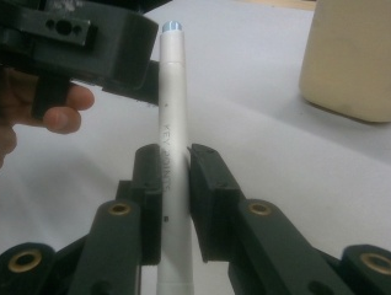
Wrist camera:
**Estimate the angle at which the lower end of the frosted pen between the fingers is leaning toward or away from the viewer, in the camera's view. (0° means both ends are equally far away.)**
23 degrees toward

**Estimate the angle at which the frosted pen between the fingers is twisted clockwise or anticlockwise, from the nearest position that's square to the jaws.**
0 degrees

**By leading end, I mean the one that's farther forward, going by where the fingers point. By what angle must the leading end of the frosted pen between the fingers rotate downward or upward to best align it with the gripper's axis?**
Turn it 52 degrees down

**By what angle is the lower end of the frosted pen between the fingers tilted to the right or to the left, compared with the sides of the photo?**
2 degrees right

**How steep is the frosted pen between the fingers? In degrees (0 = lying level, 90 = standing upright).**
25 degrees

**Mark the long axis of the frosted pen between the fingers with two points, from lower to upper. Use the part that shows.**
(178, 294) and (170, 21)

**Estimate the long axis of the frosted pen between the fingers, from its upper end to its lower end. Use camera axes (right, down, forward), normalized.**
x=0.05, y=0.94, z=-0.34

